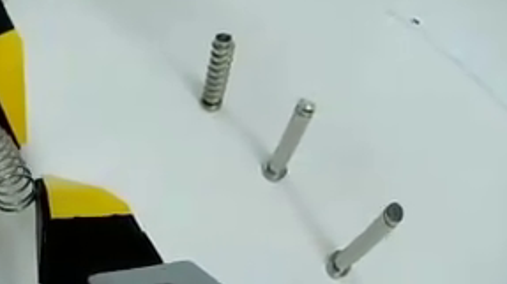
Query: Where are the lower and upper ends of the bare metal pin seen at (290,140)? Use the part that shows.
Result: (268,179) and (309,100)
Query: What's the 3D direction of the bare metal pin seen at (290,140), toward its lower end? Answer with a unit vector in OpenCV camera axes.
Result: [-0.26, 0.61, 0.75]
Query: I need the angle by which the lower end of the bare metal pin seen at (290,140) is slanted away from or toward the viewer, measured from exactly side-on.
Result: 47° away from the viewer
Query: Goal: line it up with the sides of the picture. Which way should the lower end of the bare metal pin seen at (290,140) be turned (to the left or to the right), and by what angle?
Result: Turn it 27° to the right
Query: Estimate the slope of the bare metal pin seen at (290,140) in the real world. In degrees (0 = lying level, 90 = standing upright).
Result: 89°
